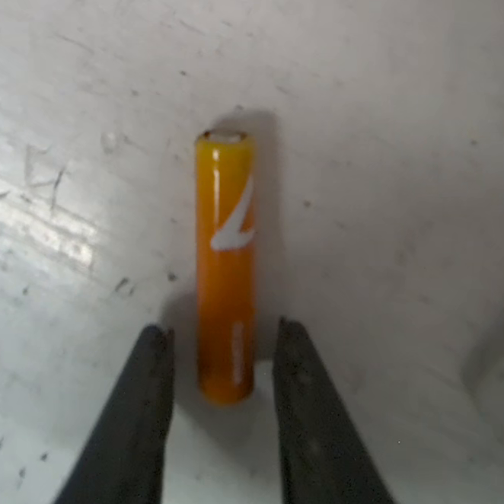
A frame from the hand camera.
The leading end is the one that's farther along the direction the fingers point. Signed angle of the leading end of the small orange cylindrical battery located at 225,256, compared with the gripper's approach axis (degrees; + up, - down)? 71
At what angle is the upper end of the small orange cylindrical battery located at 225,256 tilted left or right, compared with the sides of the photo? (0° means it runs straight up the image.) 0 degrees
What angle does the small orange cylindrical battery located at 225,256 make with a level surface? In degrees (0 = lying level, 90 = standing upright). 2 degrees
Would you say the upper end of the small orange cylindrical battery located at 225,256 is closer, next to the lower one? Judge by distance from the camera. yep
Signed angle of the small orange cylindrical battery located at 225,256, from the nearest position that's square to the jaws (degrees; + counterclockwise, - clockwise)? 0
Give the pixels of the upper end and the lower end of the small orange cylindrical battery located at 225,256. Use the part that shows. 224,130 and 226,403
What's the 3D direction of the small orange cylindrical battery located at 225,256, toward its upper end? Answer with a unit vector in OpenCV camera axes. x=0.01, y=-0.89, z=-0.46
